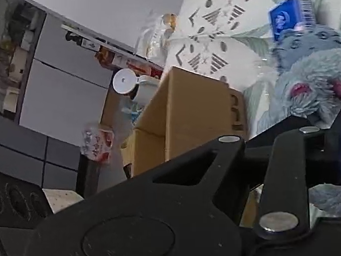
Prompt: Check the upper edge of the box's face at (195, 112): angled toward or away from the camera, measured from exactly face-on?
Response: away

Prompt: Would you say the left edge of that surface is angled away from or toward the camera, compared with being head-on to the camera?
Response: toward

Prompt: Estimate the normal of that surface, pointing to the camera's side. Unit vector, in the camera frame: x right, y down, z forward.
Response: x=0.29, y=-0.47, z=-0.83

